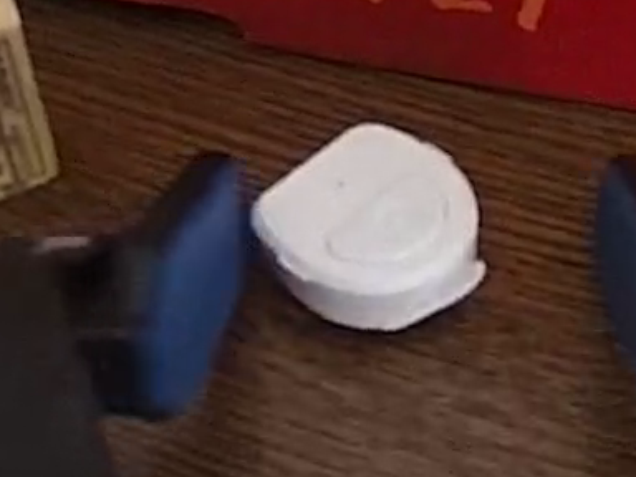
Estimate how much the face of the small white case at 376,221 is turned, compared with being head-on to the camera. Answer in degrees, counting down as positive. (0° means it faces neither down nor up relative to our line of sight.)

-38

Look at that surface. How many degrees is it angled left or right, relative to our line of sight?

4 degrees left

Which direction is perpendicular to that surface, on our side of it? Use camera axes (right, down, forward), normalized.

(-0.09, -0.60, -0.79)

